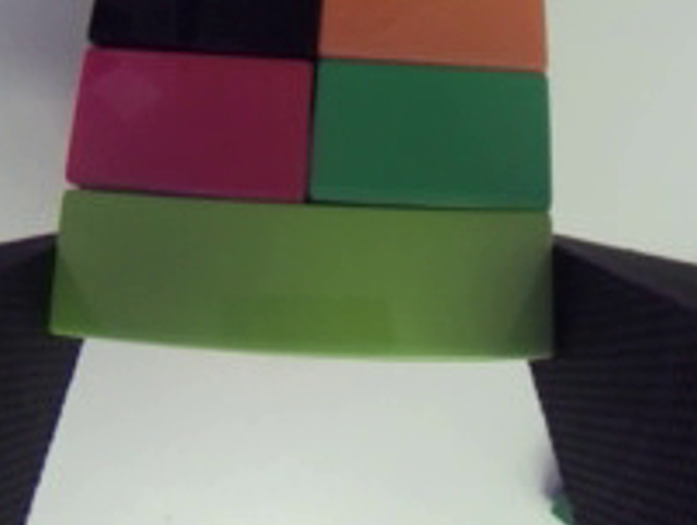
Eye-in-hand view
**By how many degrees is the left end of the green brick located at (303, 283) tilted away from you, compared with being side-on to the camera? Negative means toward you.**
-1

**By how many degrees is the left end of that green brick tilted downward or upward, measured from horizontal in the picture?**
Upward by 4°

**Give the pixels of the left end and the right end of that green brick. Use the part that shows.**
(55, 258) and (552, 292)

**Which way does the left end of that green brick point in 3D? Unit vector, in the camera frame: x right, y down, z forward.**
[-1.00, -0.06, -0.08]

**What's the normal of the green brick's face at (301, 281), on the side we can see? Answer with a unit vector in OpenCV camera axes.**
[0.08, -0.07, -0.99]

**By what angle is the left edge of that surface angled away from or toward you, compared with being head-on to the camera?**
Toward me by 1°

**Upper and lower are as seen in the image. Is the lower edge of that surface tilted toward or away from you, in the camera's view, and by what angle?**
Toward me by 3°

